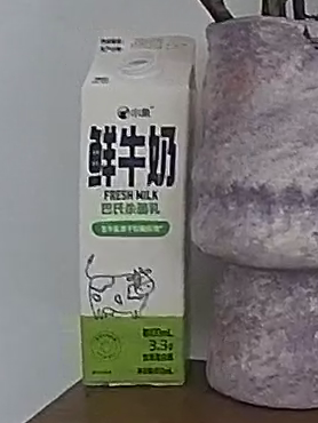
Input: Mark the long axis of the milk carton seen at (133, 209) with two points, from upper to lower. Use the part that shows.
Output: (144, 34) and (132, 386)
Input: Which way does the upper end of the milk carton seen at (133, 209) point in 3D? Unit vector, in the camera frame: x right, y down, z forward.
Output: (0.02, -0.99, -0.11)
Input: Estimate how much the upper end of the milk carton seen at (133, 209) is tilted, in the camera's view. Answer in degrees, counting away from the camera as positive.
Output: -6
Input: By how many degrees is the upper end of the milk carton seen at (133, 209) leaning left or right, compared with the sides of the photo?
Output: 2 deg right
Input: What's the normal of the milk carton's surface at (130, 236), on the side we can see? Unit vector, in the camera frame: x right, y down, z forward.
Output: (-0.12, 0.11, -0.99)
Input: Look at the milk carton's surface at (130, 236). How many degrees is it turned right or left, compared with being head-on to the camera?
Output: 9 deg left
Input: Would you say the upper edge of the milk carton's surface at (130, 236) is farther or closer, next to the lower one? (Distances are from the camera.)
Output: closer
